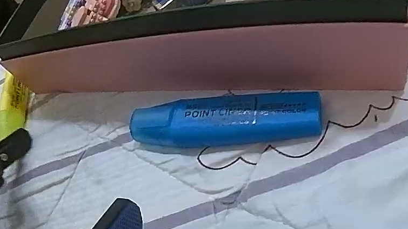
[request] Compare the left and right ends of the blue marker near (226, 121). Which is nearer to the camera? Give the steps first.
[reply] Ends: right (323, 112); left (129, 130)
Axis, left to right (right, down, forward): (0.92, -0.09, -0.39)
Result: Right.
